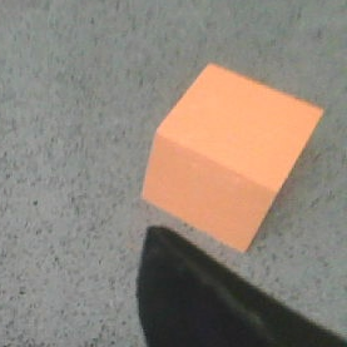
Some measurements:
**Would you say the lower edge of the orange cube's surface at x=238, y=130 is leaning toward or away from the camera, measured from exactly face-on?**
Toward

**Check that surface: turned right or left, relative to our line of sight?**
Right

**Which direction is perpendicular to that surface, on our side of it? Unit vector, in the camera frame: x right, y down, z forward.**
x=0.18, y=-0.58, z=-0.79

